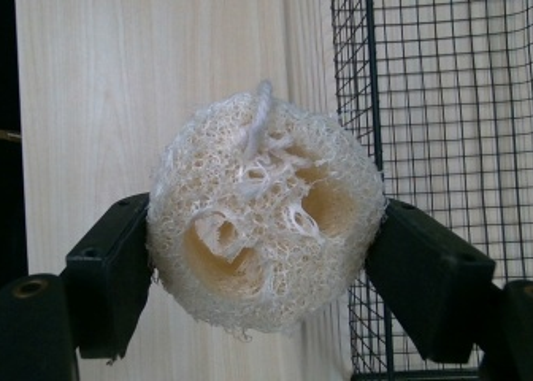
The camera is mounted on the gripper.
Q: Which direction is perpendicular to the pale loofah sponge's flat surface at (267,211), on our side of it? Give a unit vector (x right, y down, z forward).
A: x=0.21, y=0.14, z=-0.97
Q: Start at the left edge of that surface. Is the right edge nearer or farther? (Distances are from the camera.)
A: Farther
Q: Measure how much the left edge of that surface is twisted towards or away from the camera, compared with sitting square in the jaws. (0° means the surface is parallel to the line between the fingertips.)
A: 5 degrees towards
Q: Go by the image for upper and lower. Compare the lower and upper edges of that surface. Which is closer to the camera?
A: Upper
